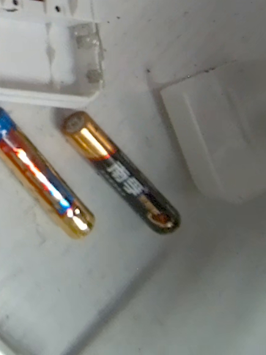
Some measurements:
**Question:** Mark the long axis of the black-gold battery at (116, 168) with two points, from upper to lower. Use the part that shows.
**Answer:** (68, 116) and (174, 230)

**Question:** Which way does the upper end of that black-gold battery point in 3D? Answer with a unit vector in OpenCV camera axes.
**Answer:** x=-0.53, y=-0.61, z=-0.58

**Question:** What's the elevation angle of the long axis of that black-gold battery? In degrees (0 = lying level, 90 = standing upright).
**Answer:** 2 degrees

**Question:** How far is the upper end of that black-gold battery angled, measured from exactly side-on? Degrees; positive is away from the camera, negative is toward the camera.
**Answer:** -35

